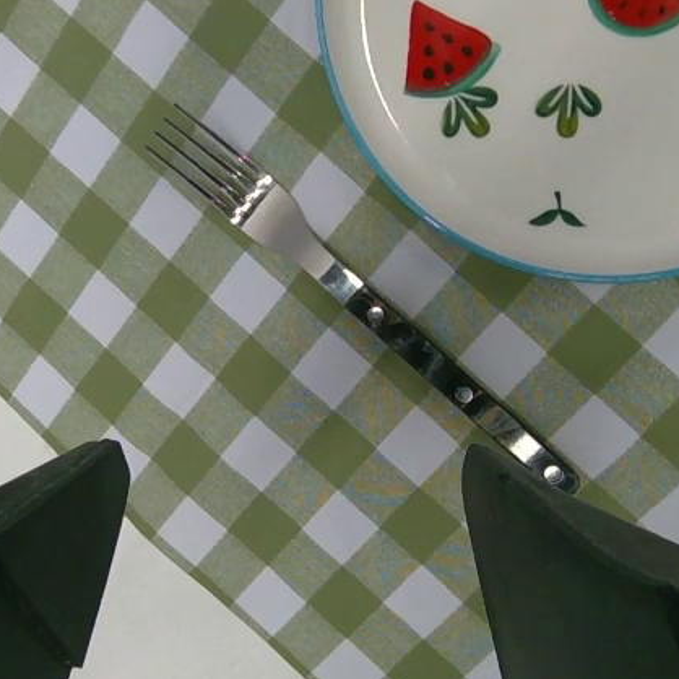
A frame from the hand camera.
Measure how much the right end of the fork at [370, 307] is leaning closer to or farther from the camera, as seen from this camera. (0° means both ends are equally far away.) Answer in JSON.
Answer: {"direction": "closer", "degrees": 7}
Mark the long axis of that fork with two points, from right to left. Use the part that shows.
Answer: [576, 490] and [161, 123]
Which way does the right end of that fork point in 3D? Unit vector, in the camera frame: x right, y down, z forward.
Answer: x=0.74, y=0.66, z=-0.11
